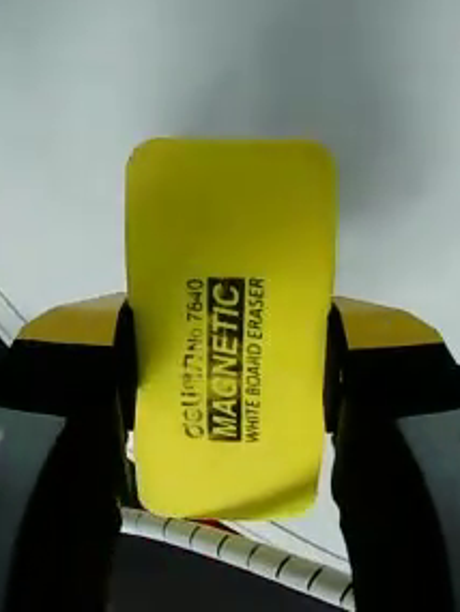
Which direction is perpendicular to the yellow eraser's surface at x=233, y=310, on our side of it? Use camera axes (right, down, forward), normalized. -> x=0.00, y=0.18, z=-0.98
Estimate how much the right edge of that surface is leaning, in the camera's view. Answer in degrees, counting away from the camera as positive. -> 1
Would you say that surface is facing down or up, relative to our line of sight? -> Down.
